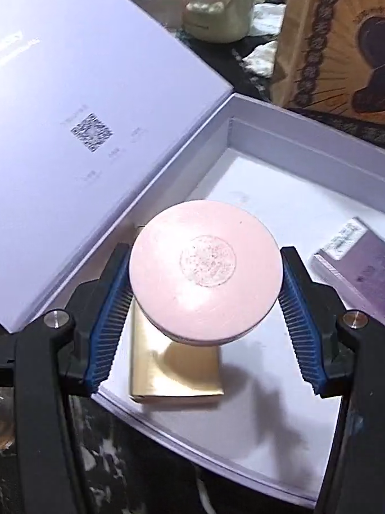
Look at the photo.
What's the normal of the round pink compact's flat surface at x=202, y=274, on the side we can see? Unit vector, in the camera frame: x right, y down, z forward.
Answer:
[-0.03, -0.37, -0.93]
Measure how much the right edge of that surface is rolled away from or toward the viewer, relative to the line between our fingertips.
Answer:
toward by 1 deg
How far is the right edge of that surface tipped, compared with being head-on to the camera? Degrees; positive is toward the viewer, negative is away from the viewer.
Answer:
0
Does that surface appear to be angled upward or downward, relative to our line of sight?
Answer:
up
